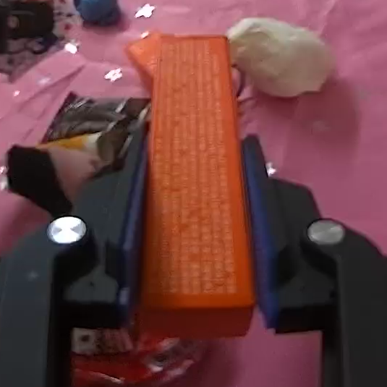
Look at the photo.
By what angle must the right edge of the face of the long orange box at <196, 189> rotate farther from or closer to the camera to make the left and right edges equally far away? Turn it 2° farther from the camera
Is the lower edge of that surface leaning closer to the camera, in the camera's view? Yes
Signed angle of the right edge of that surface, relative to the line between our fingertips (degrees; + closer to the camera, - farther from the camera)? 2
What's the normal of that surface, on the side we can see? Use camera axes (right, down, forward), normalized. x=-0.03, y=-0.54, z=-0.84
